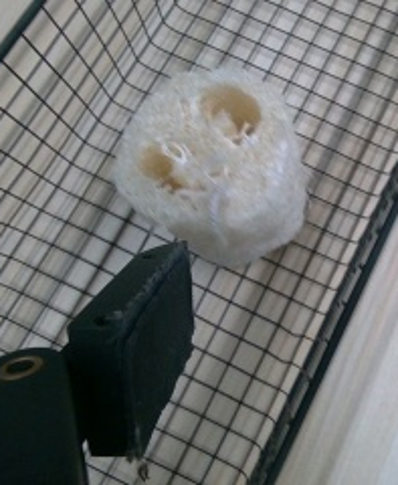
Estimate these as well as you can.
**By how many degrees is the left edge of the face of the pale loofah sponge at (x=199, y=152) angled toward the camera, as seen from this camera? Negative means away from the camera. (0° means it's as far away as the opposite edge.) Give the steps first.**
Normal (right, down, forward): x=-0.32, y=-0.34, z=-0.88
Result: -21

